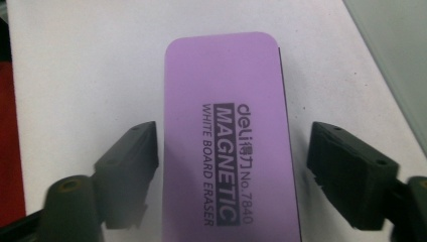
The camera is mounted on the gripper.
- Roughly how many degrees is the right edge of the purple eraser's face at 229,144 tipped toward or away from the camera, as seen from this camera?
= 1 degree toward the camera
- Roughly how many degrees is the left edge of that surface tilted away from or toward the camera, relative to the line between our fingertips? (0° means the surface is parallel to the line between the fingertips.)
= 6 degrees away from the camera
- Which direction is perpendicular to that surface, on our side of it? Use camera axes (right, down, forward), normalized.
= [-0.09, -0.23, -0.97]
